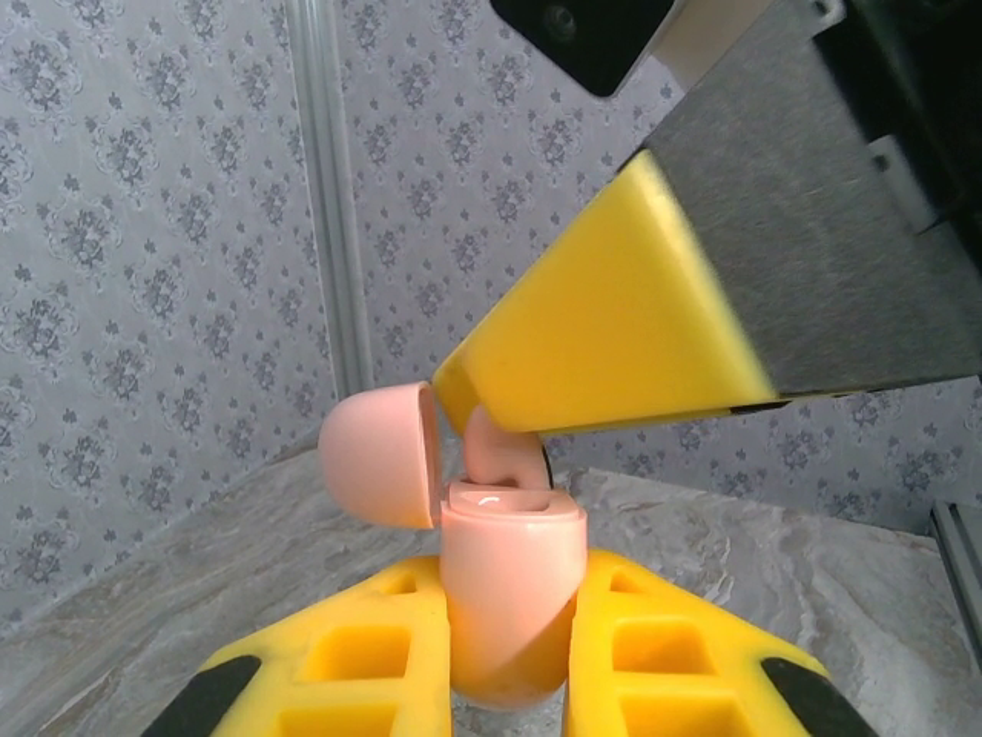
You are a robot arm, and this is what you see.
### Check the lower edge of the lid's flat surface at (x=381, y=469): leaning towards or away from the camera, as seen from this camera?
Away.

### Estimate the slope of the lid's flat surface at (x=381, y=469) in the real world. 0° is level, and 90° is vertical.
75°.

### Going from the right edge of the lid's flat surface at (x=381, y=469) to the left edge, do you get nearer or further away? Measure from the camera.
Further away.

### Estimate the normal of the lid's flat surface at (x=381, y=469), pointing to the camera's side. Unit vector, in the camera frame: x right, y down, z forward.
(-0.36, 0.11, -0.93)

